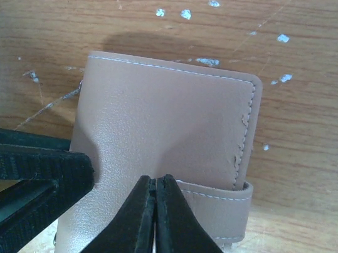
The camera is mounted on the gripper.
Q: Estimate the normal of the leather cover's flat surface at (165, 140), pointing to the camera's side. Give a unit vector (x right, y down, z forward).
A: x=-0.08, y=0.09, z=-0.99
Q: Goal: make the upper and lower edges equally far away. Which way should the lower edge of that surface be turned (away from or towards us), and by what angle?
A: Turn it 8 deg towards us
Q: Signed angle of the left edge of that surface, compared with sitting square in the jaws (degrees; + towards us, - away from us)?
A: -7
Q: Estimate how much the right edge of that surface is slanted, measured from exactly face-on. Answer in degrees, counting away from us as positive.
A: -6
